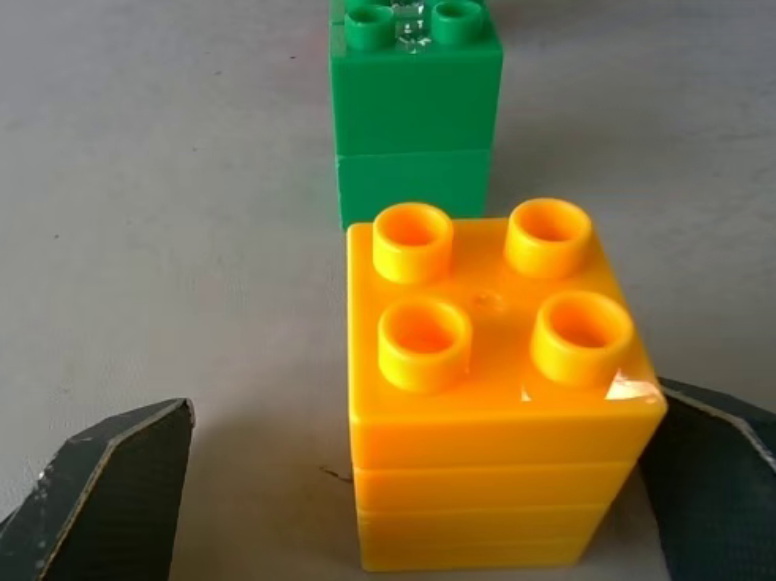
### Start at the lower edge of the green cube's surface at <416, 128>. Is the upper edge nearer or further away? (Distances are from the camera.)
nearer

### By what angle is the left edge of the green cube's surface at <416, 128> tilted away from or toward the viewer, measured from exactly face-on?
toward the viewer by 5°

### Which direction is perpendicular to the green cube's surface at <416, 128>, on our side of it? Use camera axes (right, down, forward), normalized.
[0.04, 0.67, -0.74]

